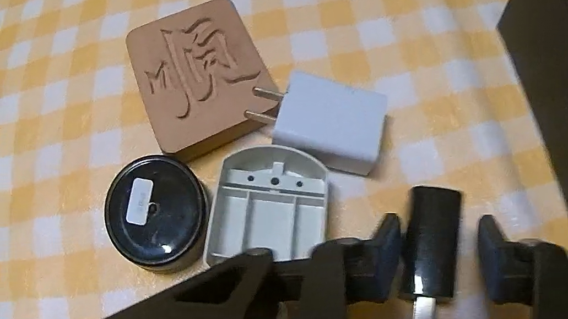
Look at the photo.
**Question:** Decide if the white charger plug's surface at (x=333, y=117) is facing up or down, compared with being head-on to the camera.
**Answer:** up

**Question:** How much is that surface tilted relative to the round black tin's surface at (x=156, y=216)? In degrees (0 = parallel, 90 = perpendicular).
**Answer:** 7°

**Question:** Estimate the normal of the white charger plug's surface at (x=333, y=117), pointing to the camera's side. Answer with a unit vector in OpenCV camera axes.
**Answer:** x=0.06, y=-0.32, z=-0.95

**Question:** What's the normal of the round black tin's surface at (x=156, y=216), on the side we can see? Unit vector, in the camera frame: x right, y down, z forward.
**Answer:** x=-0.04, y=-0.37, z=-0.93

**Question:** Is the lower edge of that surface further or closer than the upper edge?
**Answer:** closer

